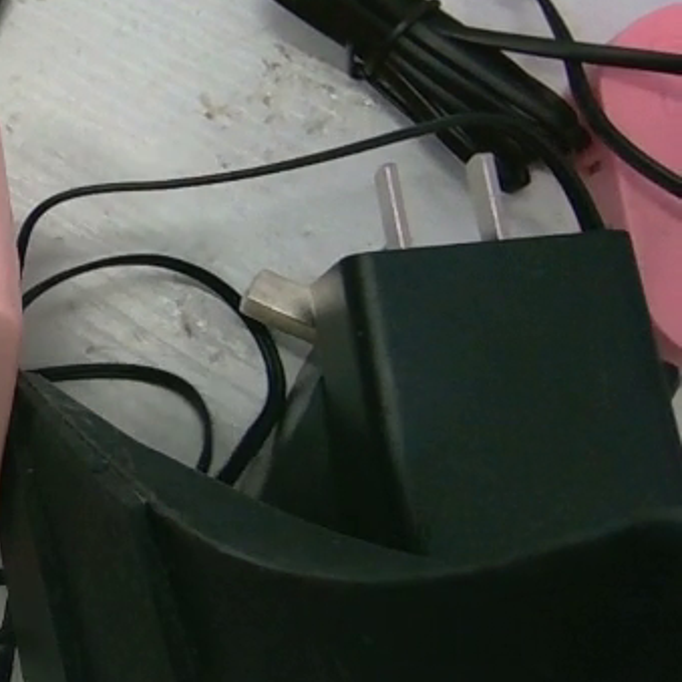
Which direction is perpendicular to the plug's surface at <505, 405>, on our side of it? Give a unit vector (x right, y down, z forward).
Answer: (0.21, -0.15, -0.97)
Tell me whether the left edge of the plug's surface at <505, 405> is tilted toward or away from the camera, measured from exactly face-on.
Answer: toward the camera
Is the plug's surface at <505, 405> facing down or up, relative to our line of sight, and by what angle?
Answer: 5° up
